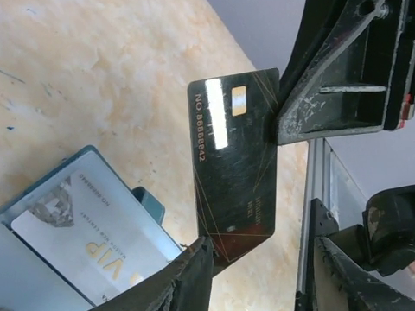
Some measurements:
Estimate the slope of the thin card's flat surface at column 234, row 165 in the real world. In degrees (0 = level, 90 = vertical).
38 deg.

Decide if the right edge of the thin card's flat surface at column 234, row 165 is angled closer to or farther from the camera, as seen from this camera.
Farther.

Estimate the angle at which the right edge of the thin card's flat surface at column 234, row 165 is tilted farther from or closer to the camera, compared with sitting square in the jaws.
Farther by 49 deg.

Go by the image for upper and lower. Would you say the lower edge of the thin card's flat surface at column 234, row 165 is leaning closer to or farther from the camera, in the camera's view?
Farther.

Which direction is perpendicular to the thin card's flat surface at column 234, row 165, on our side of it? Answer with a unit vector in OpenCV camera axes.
[0.66, 0.19, -0.72]

